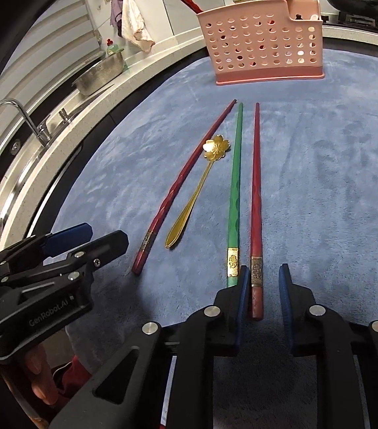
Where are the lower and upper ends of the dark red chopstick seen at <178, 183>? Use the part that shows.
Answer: <134, 274> and <235, 99>
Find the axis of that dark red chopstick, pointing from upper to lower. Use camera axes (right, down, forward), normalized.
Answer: x=-0.41, y=0.84, z=-0.35
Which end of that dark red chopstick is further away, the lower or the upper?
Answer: upper
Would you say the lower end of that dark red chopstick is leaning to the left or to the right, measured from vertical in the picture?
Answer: left
